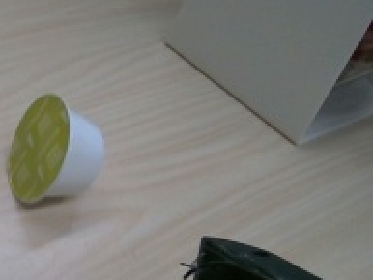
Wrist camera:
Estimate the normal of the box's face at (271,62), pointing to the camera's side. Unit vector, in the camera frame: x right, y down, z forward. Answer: x=-0.62, y=0.20, z=-0.76
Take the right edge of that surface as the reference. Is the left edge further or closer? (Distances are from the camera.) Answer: further
